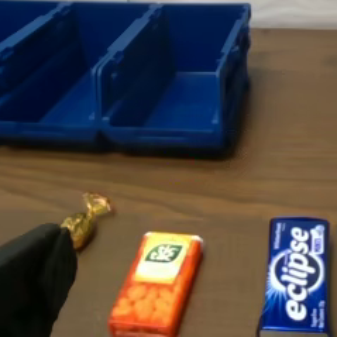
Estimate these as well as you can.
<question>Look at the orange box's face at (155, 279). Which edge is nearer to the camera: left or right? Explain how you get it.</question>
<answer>Normal (right, down, forward): x=-0.16, y=-0.76, z=-0.63
Result: The right edge.</answer>
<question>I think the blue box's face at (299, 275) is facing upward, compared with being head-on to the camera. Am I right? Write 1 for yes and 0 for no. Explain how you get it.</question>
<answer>Normal (right, down, forward): x=-0.14, y=-0.76, z=-0.63
Result: 1</answer>
